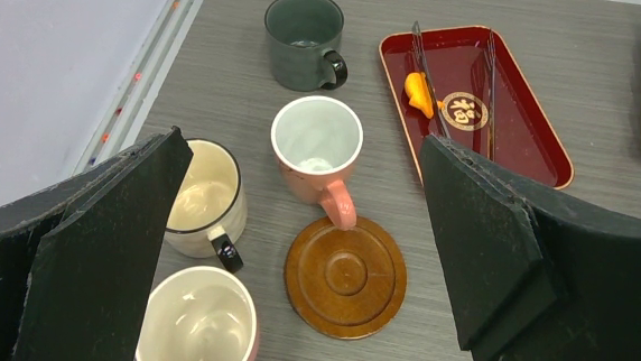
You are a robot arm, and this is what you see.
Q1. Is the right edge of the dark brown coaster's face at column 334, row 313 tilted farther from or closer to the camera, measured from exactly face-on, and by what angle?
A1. Farther from the camera by 3 degrees

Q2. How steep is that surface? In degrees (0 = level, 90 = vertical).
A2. 3 degrees

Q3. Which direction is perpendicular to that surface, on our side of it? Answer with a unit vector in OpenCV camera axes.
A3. (0.02, -0.38, -0.92)

